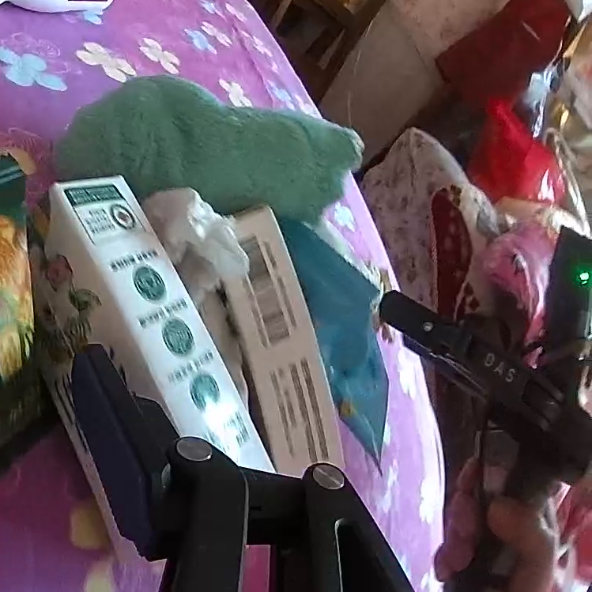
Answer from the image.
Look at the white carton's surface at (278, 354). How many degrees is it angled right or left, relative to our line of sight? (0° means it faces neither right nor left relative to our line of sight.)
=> Right by 19°
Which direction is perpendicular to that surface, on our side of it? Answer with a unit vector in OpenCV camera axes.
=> (0.35, -0.12, -0.93)
